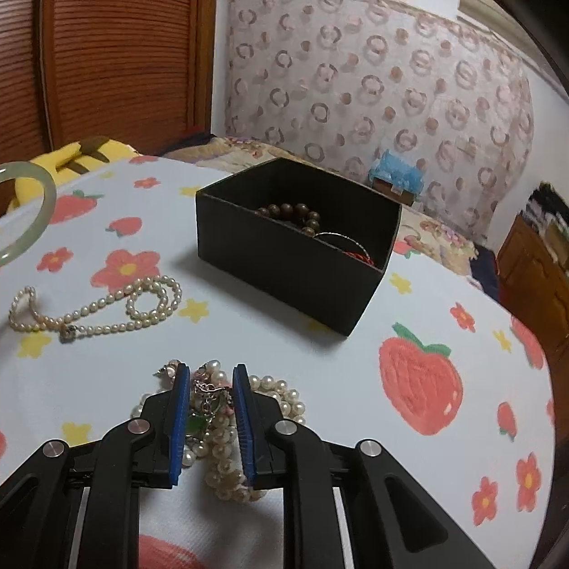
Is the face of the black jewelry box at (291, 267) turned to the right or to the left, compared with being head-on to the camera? to the left
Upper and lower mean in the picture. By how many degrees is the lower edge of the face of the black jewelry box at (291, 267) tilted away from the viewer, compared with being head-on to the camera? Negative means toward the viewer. 33
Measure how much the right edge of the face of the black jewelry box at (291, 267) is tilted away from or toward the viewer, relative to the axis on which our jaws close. 39 deg toward the viewer
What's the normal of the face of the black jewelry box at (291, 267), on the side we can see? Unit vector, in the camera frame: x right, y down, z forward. x=-0.46, y=0.53, z=-0.71
